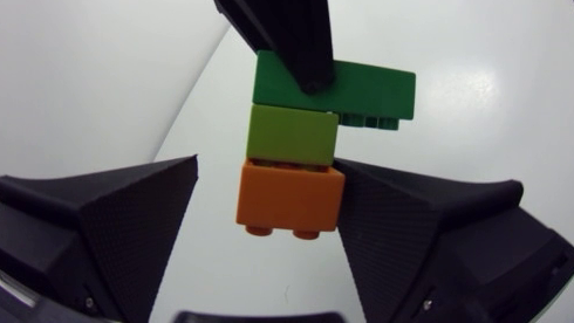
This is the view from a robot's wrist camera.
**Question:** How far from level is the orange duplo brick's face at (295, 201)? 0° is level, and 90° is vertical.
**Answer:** 60 degrees

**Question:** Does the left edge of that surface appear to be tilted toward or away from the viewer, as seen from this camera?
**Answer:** toward the viewer

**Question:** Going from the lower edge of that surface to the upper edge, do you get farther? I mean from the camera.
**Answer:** no

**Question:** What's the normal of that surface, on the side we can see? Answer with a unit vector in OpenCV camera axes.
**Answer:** [0.12, 0.23, -0.97]

